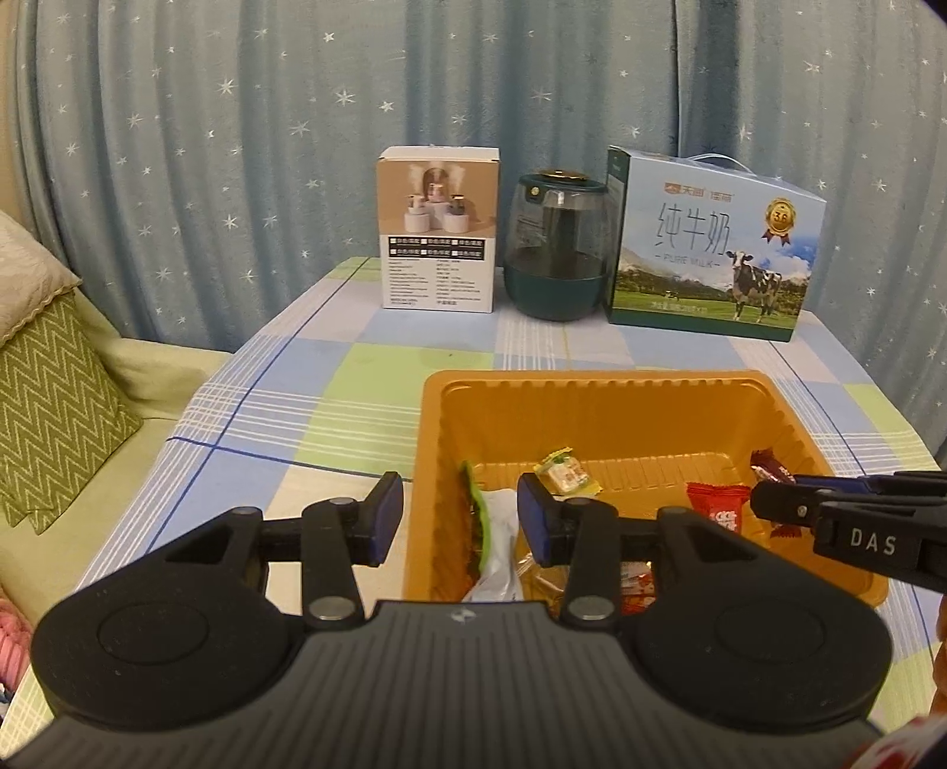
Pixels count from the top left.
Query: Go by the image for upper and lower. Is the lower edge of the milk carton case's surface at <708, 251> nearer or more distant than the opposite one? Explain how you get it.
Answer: Normal (right, down, forward): x=-0.11, y=0.55, z=-0.83
Result: More distant.
